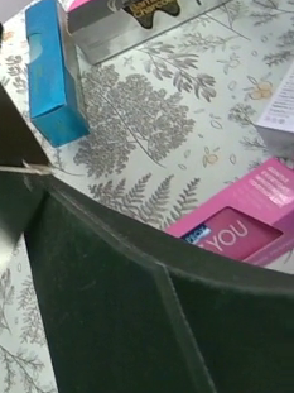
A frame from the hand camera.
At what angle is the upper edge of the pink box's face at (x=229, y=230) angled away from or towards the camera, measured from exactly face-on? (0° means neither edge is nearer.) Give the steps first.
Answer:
Normal (right, down, forward): x=-0.03, y=-0.07, z=-1.00
Result: 1° away
